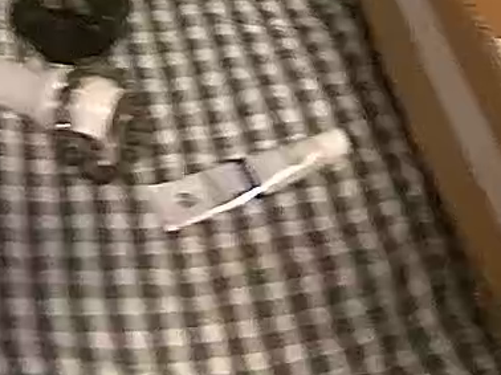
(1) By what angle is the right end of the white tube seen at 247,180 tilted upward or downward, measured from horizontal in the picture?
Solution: 20° upward
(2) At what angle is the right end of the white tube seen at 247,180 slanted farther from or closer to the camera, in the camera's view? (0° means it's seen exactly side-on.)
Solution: 4° farther from the camera
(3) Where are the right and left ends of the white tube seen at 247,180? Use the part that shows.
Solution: 349,139 and 144,215
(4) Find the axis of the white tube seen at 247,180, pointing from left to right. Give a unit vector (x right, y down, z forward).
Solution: [0.92, -0.38, 0.06]
